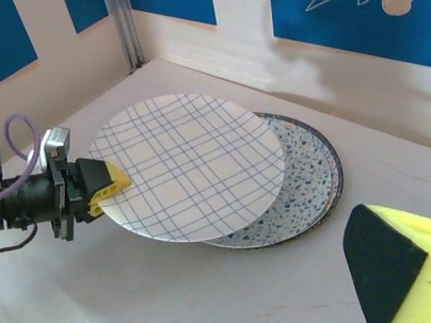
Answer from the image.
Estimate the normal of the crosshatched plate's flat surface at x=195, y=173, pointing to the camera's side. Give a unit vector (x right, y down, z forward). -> [-0.01, -0.68, -0.73]
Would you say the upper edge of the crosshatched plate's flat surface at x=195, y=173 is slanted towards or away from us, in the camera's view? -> away from us
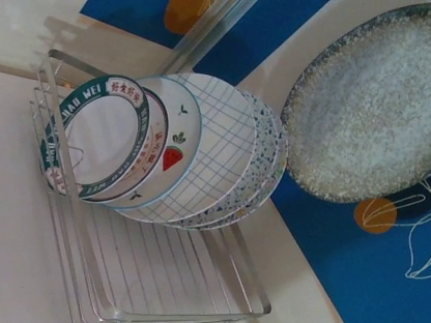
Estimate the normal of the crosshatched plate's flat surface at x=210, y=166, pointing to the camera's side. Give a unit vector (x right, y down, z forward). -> [-0.13, -0.48, -0.87]
